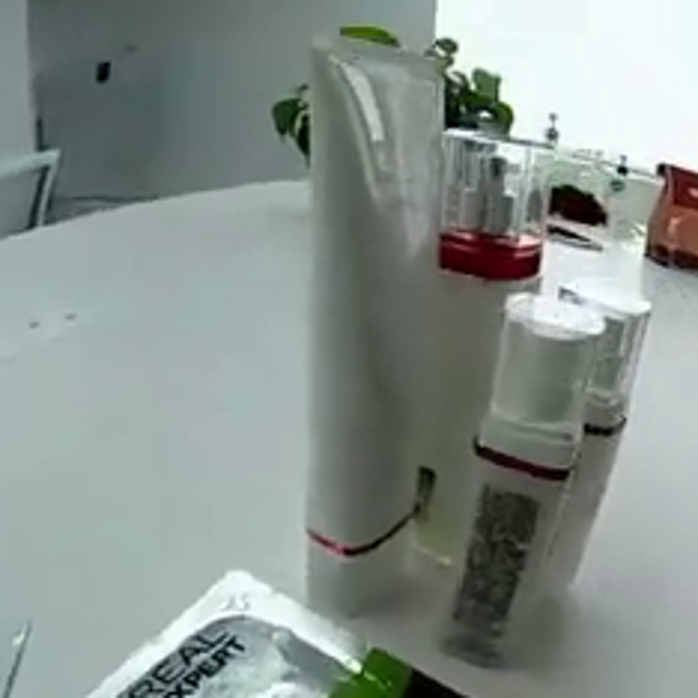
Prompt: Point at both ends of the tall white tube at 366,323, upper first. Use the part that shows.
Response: 374,41 and 350,613

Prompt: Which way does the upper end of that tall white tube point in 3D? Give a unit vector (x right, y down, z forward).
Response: x=0.03, y=-0.93, z=-0.36

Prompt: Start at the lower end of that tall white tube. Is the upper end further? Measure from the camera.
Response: No

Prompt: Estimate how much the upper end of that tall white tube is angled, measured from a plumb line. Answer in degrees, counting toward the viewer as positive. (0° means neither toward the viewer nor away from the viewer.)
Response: 0

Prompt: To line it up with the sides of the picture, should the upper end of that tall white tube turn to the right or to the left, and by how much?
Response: Turn it to the left by 2 degrees

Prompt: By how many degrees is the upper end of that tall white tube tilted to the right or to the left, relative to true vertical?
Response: To the left by 1 degree

